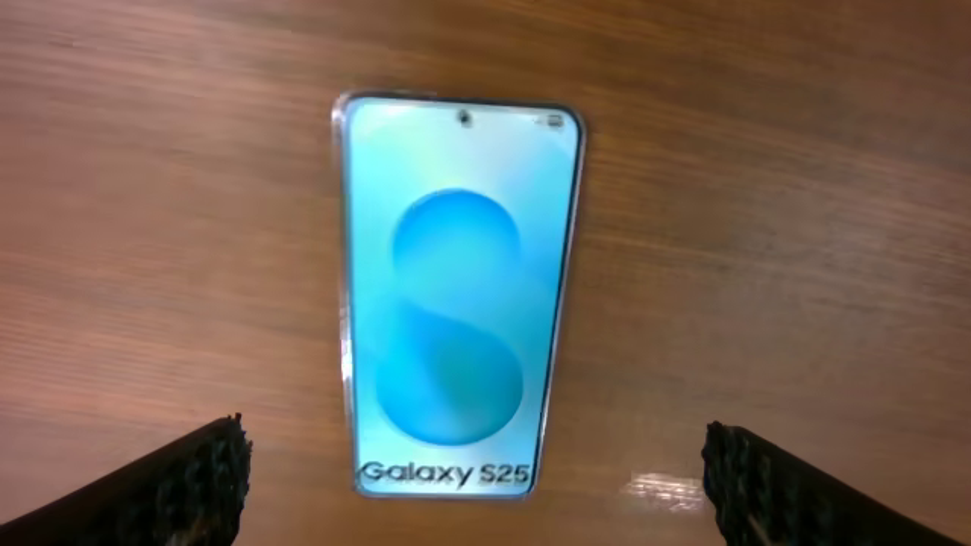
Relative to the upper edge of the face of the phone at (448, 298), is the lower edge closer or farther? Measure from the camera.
farther

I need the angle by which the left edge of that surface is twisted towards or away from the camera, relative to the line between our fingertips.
towards by 3 degrees

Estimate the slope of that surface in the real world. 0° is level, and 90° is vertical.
1 degree

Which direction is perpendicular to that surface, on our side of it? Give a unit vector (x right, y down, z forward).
[0.06, 0.35, -0.94]

